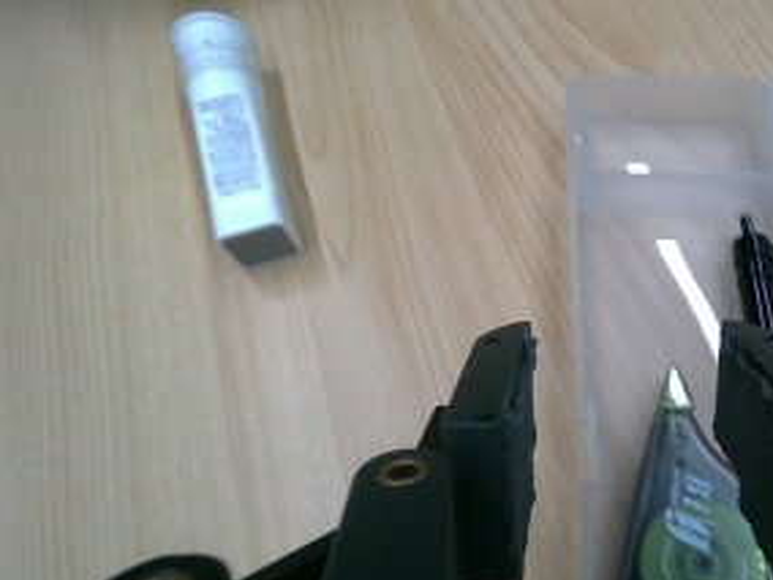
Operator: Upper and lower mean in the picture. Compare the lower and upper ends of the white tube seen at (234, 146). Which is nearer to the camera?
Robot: The lower end.
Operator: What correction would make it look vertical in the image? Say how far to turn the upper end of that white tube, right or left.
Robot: Turn it right by 12 degrees.
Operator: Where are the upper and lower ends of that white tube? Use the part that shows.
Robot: (205, 12) and (260, 264)
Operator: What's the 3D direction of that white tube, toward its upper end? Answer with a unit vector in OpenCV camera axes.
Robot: [-0.24, -0.85, 0.47]
